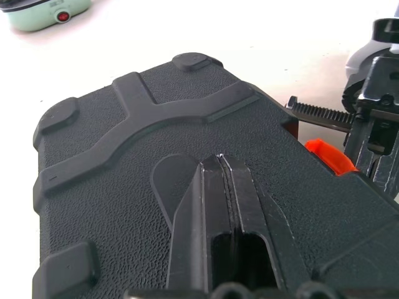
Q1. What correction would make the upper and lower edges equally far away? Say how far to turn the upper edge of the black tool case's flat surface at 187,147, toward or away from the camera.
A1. Turn it 40 deg toward the camera

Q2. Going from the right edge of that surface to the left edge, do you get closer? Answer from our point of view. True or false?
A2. False

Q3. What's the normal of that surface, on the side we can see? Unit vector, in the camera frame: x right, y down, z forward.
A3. (-0.16, -0.62, -0.77)

